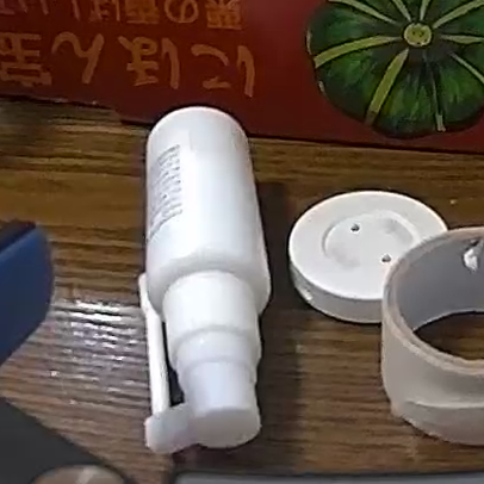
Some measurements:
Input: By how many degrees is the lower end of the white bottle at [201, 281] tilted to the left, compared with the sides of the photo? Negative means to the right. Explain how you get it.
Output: Ends: lower [205, 453]; upper [201, 107]
Result: -1
